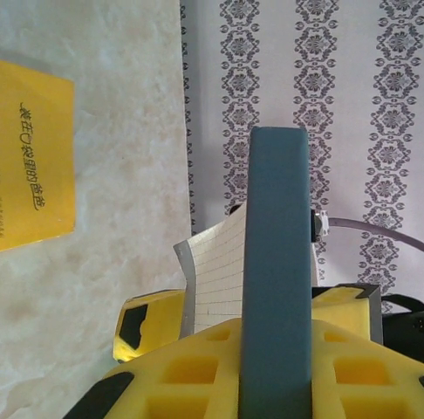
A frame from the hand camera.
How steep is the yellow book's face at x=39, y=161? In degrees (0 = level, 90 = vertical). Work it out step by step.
Normal (right, down, forward): [0.92, 0.09, -0.39]
Up: [0.93, 0.06, -0.37]
Result: 2 degrees
